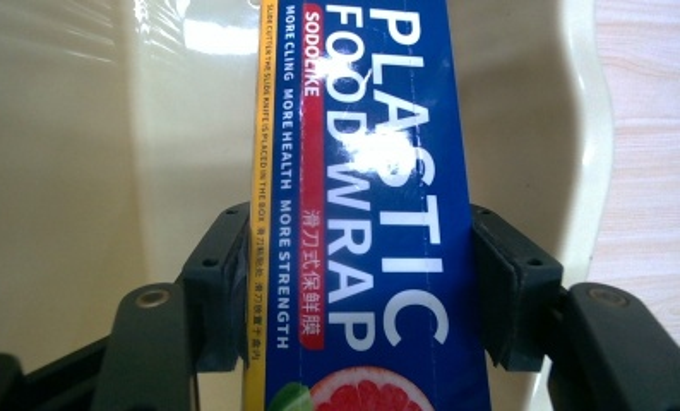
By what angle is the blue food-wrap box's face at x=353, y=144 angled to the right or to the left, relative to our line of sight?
9° to the right.

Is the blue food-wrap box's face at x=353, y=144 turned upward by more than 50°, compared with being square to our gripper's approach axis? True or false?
False.

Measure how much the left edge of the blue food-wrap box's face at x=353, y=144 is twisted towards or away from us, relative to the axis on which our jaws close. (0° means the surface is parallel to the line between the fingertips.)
4° towards us.

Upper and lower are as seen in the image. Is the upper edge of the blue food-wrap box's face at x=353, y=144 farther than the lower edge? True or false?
True.

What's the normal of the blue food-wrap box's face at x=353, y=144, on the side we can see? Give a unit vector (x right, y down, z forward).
x=0.12, y=-0.14, z=-0.98

